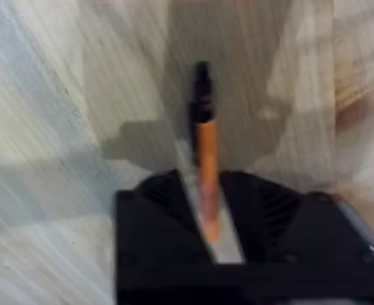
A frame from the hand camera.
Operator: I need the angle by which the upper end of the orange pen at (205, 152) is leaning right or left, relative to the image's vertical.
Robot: 4° left
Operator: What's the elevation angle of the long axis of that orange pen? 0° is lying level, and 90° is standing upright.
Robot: 7°
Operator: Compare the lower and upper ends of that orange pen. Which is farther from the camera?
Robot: the lower end
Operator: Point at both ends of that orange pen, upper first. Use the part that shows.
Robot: (199, 62) and (212, 241)
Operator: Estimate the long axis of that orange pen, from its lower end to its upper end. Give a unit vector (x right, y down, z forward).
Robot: [-0.09, -0.85, -0.51]
